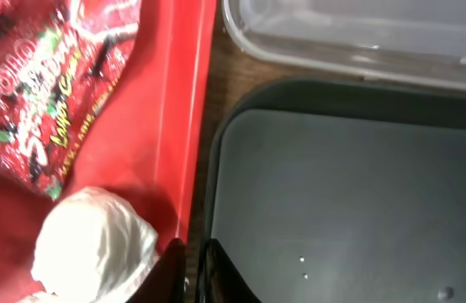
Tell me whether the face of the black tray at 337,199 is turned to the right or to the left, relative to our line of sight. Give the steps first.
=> Normal (right, down, forward): x=0.21, y=0.15, z=-0.97
Result: right
